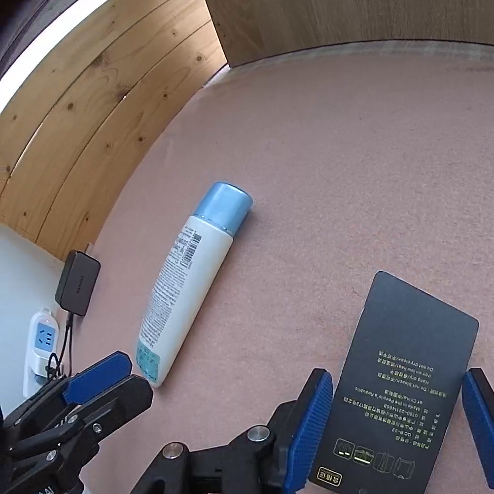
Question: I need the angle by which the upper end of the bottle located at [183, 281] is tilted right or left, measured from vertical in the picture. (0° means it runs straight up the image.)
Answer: Right by 25°

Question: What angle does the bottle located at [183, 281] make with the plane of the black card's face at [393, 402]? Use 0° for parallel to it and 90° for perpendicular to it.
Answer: 3°

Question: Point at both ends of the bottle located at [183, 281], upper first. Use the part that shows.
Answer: [236, 185] and [146, 383]

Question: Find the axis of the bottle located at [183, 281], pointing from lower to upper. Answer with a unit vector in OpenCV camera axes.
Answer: x=0.49, y=-0.87, z=0.09

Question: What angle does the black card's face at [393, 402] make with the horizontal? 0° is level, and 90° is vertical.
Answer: 19°

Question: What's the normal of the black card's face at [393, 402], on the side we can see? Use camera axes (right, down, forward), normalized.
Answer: x=-0.33, y=-0.33, z=-0.88

